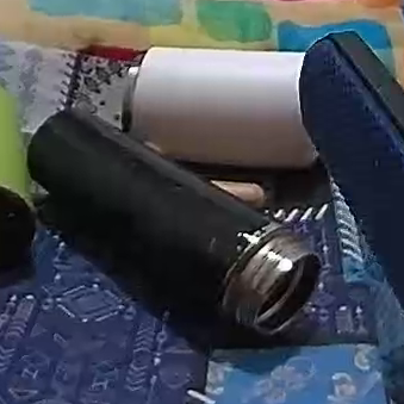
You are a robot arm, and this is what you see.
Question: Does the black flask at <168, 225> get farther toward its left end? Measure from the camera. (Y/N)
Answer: Y

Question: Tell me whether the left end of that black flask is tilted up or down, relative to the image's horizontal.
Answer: Up

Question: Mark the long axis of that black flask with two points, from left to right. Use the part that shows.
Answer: <33, 134> and <305, 308>

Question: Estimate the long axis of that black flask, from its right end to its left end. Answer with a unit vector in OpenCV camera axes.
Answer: (-0.70, -0.43, 0.57)

